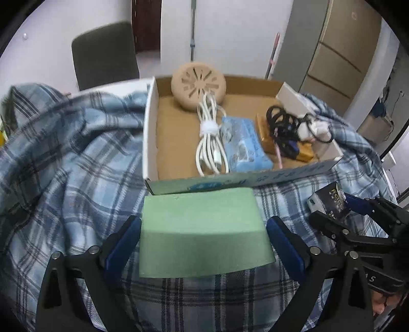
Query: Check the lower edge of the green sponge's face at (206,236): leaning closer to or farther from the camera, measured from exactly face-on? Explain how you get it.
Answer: Normal (right, down, forward): x=0.02, y=-0.68, z=-0.73
Result: Closer.
